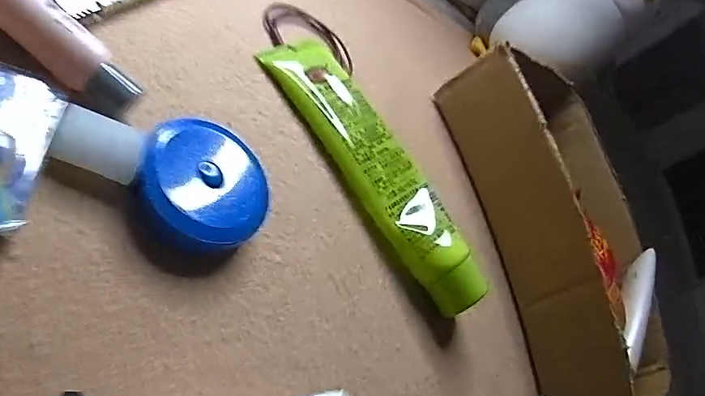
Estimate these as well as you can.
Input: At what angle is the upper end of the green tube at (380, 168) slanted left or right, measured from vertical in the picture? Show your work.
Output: Ends: upper (280, 36); lower (466, 309)
Result: Left by 34°
